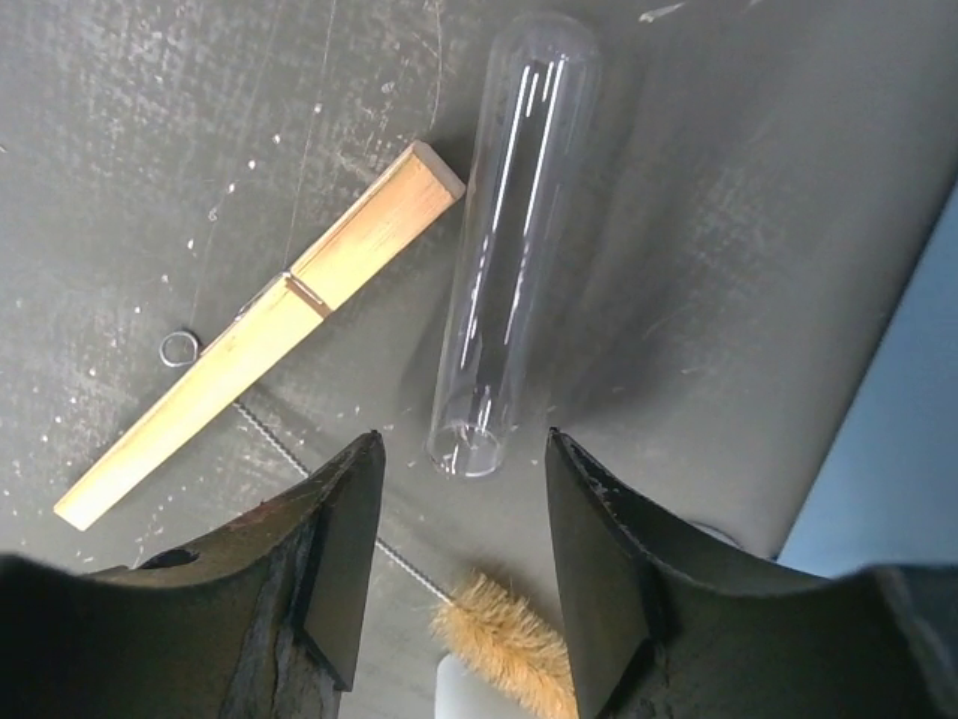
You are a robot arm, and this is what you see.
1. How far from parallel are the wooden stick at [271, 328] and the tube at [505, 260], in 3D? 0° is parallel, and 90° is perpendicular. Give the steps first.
Ends: right [447, 164]; left [66, 520]
Axis, left to right (right, down, forward): x=0.74, y=-0.51, z=-0.45
Other ends: upper [554, 13]; lower [462, 477]
Other axis, lower to upper: x=0.16, y=-0.82, z=-0.55
Result: 39°
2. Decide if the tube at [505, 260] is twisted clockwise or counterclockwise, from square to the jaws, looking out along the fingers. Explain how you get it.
Ends: upper [554, 13]; lower [462, 477]
Axis, lower to upper (right, down, forward): x=0.16, y=-0.82, z=-0.55
Fingers: x=0.00, y=-0.76, z=0.65
Result: CW
